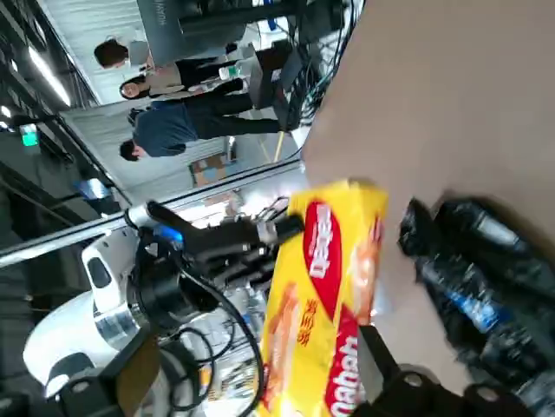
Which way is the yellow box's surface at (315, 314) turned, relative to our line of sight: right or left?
left
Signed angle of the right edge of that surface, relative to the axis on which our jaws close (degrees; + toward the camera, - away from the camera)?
52
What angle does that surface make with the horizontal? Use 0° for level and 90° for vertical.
38 degrees
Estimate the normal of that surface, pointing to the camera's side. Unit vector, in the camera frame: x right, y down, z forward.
[-0.80, -0.25, -0.55]
